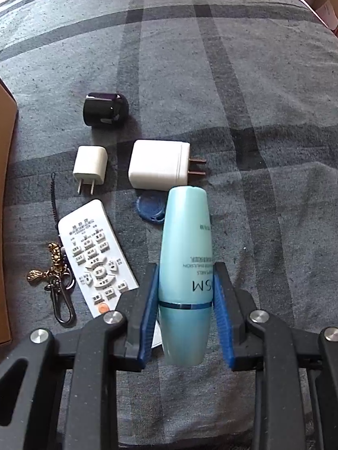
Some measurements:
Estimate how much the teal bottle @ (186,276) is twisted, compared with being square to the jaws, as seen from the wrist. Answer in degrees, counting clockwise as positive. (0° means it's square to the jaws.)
0

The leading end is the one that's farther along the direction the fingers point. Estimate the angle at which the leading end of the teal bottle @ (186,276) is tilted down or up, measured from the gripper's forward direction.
up by 63 degrees

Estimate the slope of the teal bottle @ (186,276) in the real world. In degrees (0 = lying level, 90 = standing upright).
6 degrees

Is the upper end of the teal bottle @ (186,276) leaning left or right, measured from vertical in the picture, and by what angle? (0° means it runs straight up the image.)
right by 1 degree

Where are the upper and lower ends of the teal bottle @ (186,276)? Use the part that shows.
(187,185) and (185,367)

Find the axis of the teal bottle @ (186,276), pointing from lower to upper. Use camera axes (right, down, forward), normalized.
[0.02, -0.99, 0.14]

